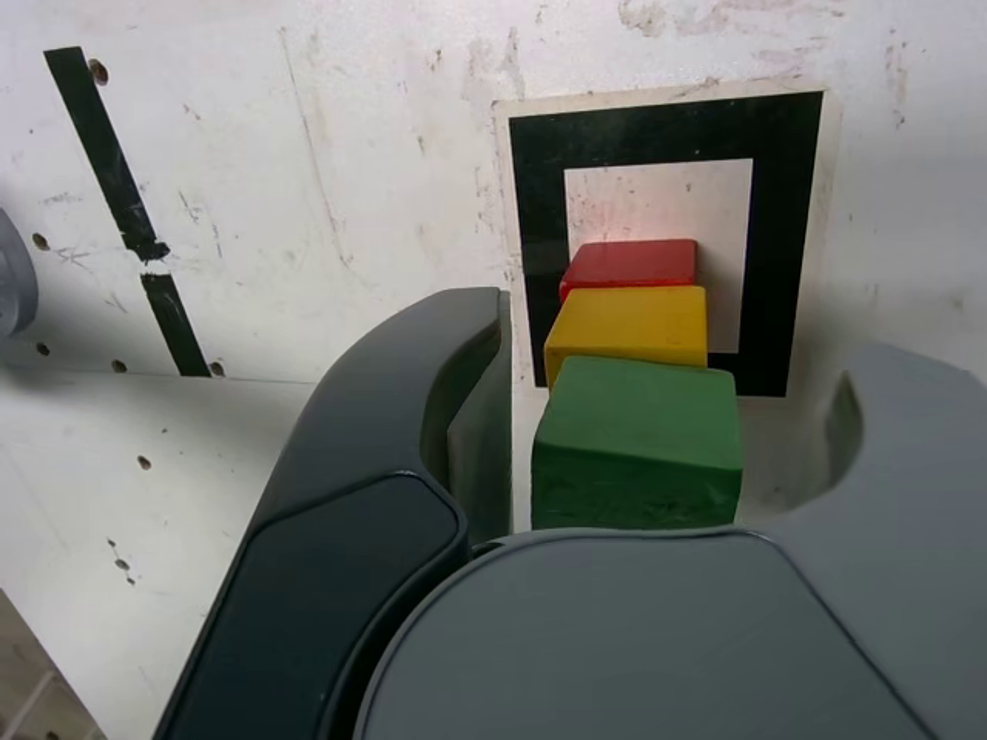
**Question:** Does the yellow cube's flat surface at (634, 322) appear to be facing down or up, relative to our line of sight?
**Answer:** Up.

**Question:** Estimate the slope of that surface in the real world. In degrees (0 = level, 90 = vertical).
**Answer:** 88°.

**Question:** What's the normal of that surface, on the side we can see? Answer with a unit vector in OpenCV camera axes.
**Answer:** [-0.14, -0.86, -0.49]

